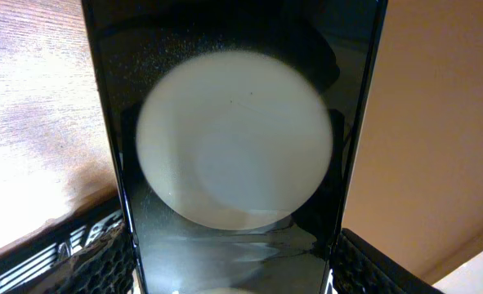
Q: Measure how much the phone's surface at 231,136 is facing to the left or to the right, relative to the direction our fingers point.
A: right by 1°
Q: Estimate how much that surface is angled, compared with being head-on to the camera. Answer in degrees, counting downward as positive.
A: 20
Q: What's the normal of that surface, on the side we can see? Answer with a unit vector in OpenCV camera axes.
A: x=0.02, y=0.38, z=-0.92
